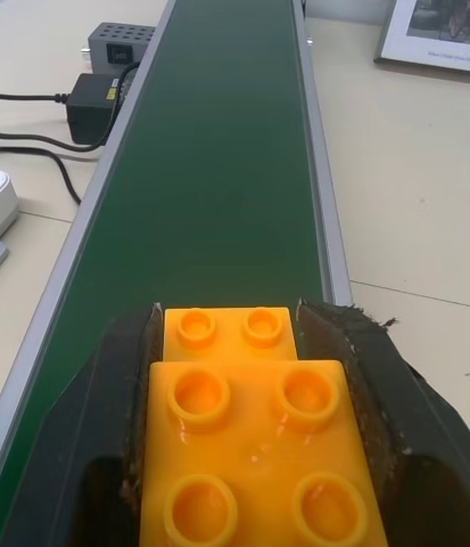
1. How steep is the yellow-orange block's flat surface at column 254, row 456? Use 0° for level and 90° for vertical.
6 degrees
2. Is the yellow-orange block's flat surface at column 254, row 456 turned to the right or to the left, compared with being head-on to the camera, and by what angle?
5 degrees to the right
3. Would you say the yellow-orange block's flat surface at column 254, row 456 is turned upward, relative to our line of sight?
yes
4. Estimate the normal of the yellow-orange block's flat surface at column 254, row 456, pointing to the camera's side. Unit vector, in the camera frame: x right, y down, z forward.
[0.04, -0.61, -0.79]
